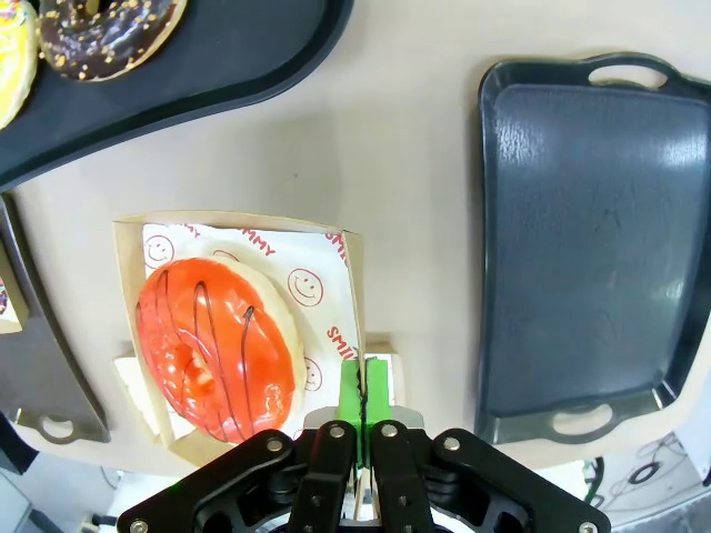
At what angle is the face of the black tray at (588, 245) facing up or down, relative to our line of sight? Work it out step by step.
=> Normal (right, down, forward): x=-0.04, y=0.41, z=-0.91
Result: 25° down
